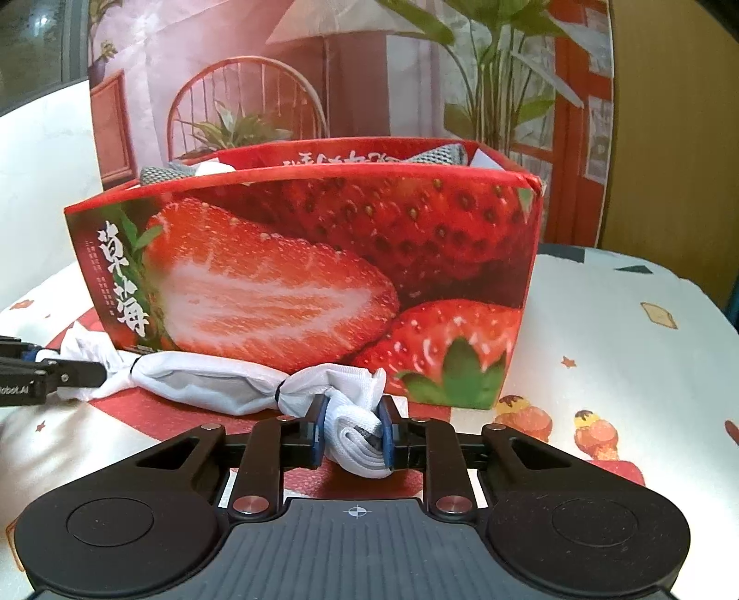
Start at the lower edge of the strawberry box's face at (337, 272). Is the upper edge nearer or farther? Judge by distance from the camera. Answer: nearer
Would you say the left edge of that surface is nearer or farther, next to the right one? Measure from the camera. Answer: farther
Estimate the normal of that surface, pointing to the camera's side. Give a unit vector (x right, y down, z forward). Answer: x=-0.20, y=0.49, z=-0.85
